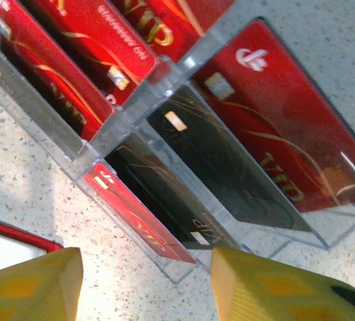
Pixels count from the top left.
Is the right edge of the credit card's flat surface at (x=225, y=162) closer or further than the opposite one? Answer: Closer.
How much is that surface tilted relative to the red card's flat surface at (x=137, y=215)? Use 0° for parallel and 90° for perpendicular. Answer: 9 deg.
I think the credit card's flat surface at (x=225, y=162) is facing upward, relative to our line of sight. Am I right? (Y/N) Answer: N
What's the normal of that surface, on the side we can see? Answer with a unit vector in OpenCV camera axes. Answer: (-0.62, 0.68, -0.39)
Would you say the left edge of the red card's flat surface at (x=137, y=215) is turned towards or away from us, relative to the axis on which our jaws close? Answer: Away from us.
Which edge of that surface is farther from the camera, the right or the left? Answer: The left edge.
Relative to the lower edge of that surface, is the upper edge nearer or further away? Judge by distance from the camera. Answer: Nearer.
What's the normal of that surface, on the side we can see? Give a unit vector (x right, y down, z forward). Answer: (-0.55, 0.64, -0.53)
